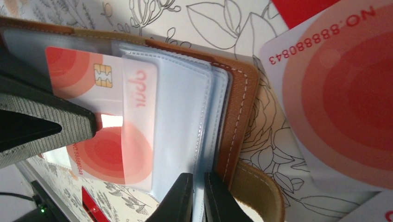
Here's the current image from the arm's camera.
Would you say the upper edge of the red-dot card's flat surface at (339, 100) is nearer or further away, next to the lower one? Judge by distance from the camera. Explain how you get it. Normal (right, down, forward): x=-0.62, y=0.30, z=-0.72
Result: nearer
